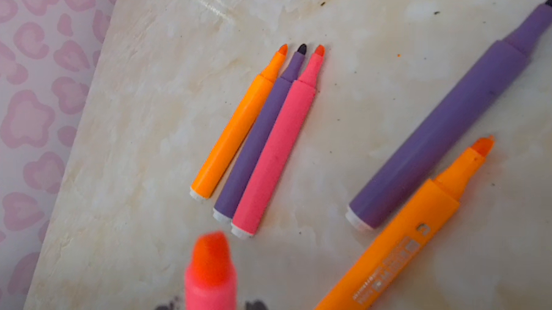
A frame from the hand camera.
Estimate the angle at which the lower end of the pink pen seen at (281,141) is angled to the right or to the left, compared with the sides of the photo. 24 degrees to the left
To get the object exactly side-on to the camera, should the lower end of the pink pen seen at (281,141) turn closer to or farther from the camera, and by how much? Turn it 2 degrees farther from the camera
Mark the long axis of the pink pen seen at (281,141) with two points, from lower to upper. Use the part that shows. (238,237) and (323,46)
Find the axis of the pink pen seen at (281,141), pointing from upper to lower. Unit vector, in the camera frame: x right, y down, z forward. [-0.43, 0.90, 0.00]
